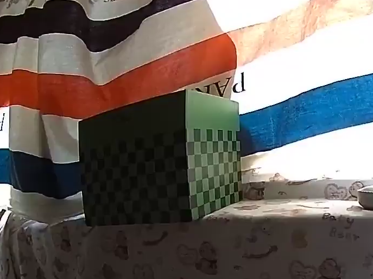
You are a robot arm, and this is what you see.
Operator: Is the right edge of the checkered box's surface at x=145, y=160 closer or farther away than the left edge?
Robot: Closer.
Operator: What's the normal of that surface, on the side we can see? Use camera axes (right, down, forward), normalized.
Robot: (-0.54, 0.00, -0.84)
